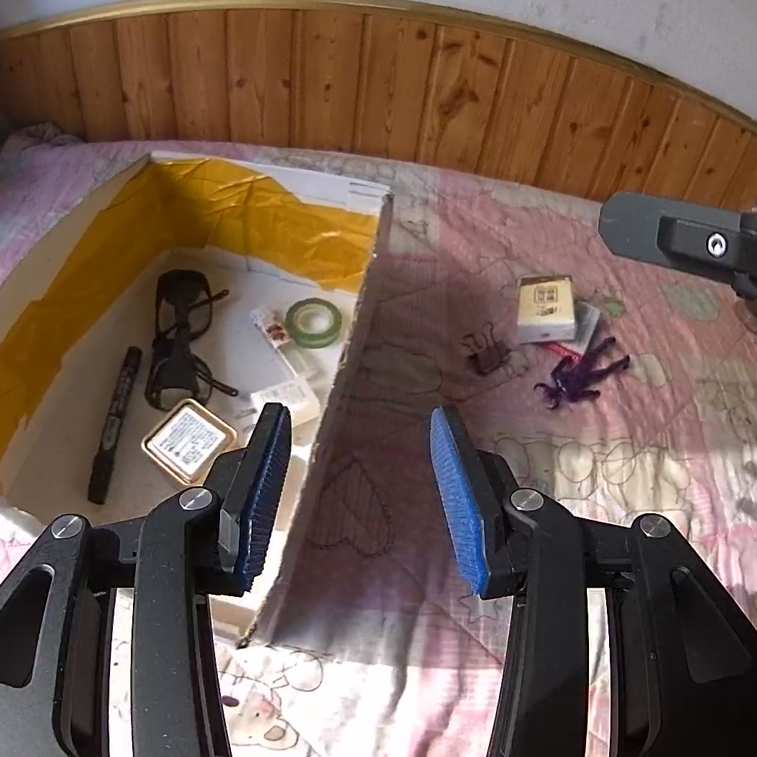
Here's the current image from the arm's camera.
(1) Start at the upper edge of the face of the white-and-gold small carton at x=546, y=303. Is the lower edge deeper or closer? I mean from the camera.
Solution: closer
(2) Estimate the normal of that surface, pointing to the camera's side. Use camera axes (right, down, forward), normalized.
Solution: [-0.28, -0.62, -0.73]
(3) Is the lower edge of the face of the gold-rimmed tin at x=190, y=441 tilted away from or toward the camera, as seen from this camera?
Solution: toward the camera
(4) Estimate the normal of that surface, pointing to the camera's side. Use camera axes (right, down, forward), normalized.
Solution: [0.14, -0.58, -0.80]
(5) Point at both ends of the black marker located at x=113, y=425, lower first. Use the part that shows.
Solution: x=94, y=503 and x=136, y=347
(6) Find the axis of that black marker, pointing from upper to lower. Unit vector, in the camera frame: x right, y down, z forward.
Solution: [0.07, 0.83, -0.56]
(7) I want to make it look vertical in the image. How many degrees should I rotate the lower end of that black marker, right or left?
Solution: turn it right by 15°
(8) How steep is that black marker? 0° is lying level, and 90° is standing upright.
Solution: 0°
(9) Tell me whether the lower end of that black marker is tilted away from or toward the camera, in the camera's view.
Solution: toward the camera
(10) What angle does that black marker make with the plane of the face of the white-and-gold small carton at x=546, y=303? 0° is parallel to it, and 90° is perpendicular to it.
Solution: 7°
